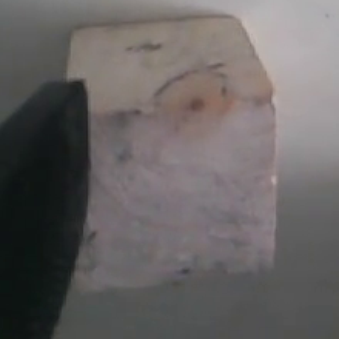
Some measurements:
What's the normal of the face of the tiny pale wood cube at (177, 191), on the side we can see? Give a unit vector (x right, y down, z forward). (0.11, 0.55, -0.83)
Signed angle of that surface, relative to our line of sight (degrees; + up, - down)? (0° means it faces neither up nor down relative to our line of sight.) -35
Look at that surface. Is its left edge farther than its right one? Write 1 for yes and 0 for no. 0
